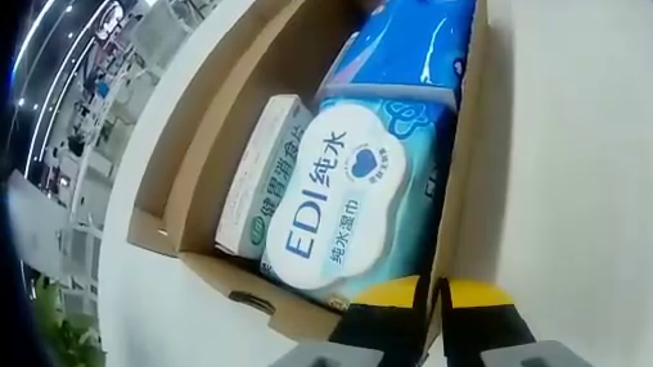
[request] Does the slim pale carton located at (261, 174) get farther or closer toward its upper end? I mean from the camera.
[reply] farther
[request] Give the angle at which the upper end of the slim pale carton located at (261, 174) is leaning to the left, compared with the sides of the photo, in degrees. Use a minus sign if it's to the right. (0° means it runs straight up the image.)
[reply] -21
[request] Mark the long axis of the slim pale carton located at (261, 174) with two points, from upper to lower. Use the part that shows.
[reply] (296, 96) and (236, 256)
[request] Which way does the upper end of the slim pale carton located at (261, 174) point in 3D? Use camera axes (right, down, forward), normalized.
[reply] (0.32, -0.92, 0.20)
